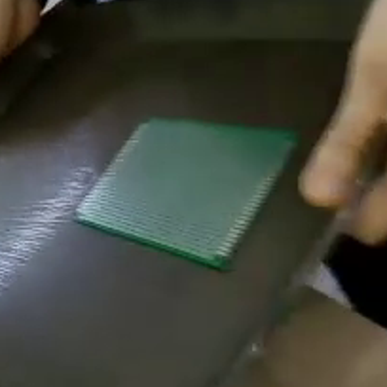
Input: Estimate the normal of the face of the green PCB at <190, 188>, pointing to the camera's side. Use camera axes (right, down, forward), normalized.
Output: [-0.48, -0.65, -0.59]
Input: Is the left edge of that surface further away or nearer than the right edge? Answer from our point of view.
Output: further away
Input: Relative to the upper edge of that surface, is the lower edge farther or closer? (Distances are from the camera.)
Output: closer
